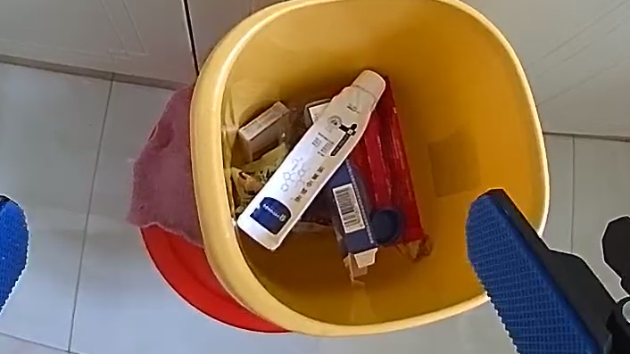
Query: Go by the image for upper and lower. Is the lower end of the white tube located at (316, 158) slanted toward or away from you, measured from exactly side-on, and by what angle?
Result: toward me by 13 degrees
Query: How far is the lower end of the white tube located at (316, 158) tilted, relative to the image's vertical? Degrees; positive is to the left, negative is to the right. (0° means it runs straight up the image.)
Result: 38
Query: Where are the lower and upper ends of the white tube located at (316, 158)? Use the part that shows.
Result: (251, 239) and (379, 74)
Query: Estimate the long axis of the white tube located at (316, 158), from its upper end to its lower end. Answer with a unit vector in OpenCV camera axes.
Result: x=-0.60, y=0.78, z=-0.18
